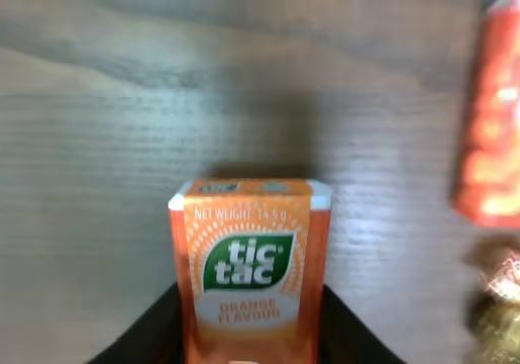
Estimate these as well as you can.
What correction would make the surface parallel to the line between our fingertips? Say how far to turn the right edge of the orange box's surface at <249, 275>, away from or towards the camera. Turn it towards the camera by 3 deg.
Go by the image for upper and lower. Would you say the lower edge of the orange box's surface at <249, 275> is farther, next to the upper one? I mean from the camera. Yes.
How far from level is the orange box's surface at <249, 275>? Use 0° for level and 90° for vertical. 3 deg.
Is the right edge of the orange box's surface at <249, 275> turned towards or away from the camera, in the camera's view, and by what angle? 0 deg.
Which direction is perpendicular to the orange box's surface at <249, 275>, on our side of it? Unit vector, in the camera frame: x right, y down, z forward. (0.03, 0.21, -0.98)
